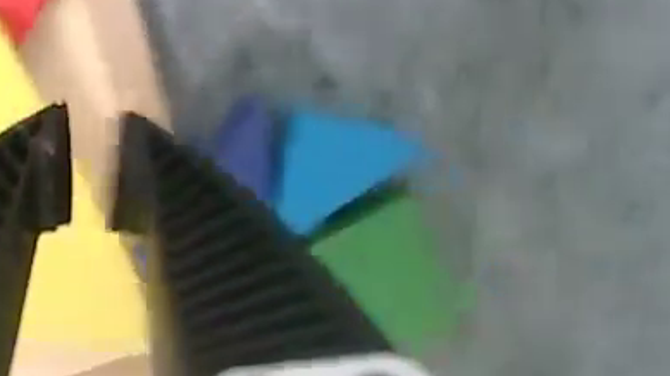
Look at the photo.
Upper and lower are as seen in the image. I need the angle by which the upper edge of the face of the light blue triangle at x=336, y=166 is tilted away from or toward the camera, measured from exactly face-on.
toward the camera by 15°
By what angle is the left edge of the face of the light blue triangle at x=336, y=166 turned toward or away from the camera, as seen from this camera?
toward the camera by 21°
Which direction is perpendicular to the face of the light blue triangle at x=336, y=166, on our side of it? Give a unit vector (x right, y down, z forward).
[0.34, 0.27, -0.90]
